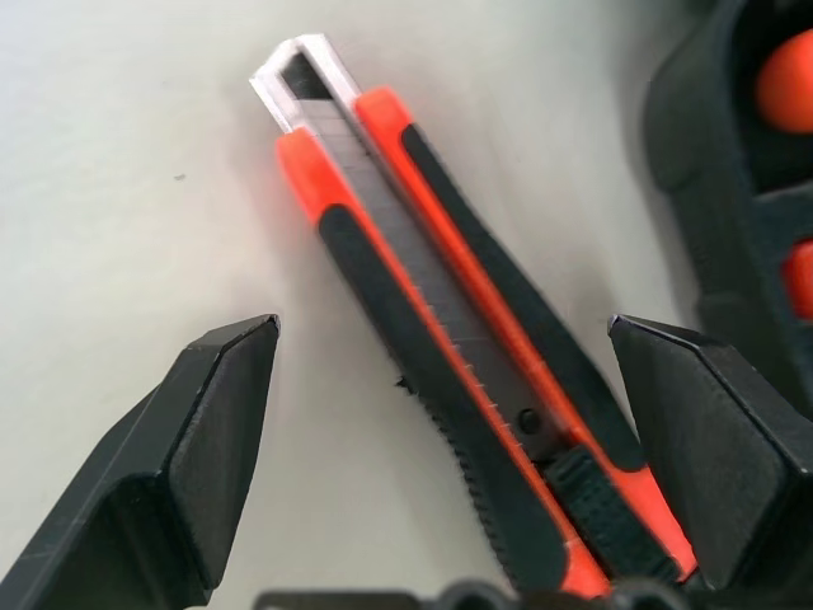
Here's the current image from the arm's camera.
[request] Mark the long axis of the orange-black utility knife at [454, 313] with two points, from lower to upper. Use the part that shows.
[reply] [644, 602] and [279, 46]
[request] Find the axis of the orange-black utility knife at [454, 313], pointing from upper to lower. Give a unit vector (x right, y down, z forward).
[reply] (0.54, 0.84, -0.11)
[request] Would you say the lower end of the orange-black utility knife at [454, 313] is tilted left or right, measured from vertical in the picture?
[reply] Right
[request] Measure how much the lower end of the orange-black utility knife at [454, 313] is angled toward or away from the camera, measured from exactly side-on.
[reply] Toward by 3°
